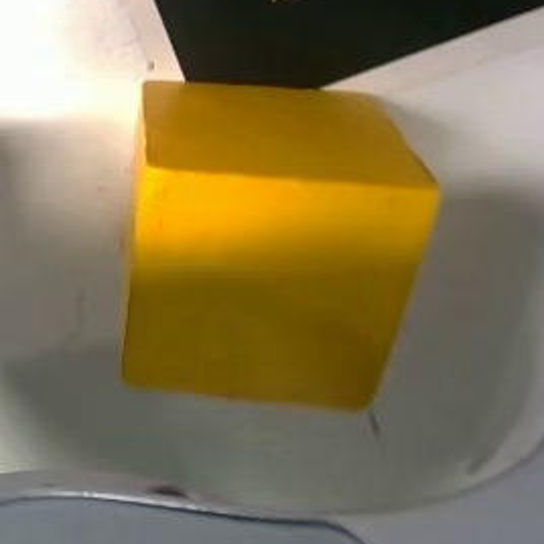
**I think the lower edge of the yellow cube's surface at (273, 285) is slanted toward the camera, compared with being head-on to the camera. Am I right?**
no

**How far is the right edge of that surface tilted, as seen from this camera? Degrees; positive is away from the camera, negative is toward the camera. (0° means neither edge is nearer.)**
8

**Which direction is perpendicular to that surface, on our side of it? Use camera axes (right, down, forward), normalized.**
(0.12, 0.50, -0.86)

